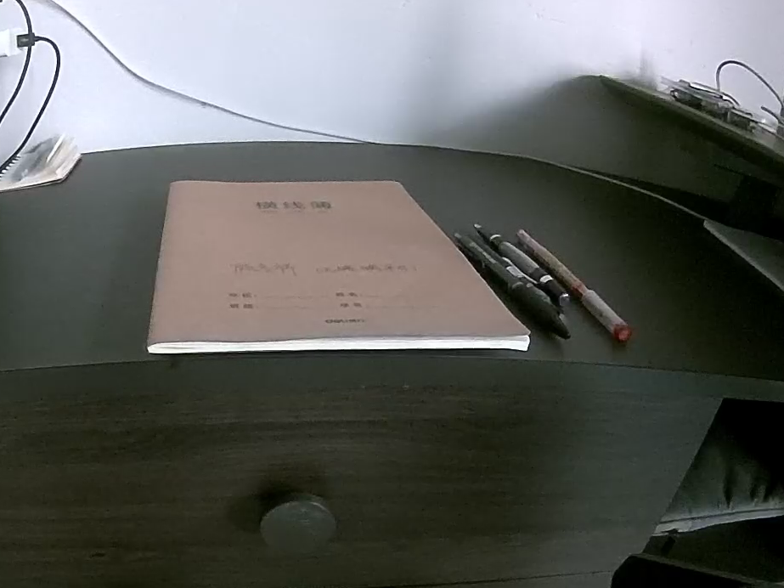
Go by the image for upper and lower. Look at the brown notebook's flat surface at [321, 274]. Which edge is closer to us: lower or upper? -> the lower edge
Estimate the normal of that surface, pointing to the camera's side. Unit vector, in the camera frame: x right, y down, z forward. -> [0.12, -0.89, -0.43]
